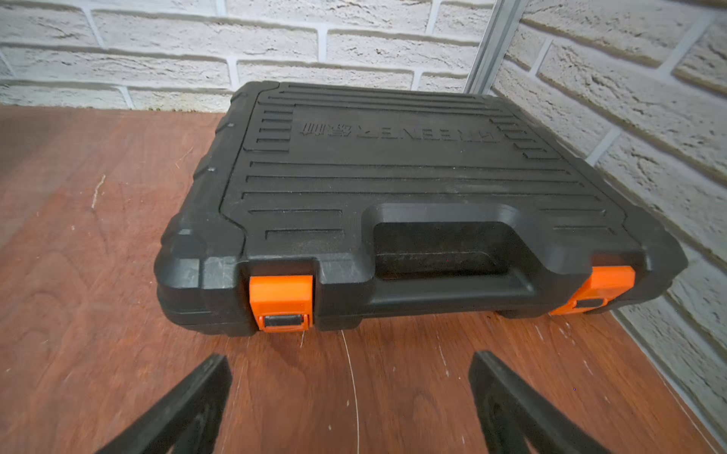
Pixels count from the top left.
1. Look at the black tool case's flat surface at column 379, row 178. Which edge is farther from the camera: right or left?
the right edge
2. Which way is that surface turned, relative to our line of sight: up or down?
up
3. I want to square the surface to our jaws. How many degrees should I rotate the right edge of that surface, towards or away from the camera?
turn it 5 degrees towards the camera
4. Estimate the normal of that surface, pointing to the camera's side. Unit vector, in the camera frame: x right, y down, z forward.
x=0.12, y=-0.68, z=-0.72
